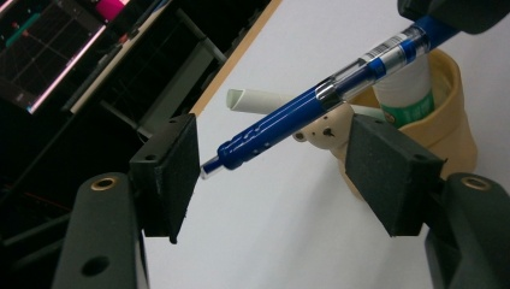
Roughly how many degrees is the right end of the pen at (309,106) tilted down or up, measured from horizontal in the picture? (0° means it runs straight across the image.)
32 degrees up.

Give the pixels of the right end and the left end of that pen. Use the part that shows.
(450,18) and (200,174)

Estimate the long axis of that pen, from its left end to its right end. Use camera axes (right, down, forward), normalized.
[0.84, -0.52, -0.14]

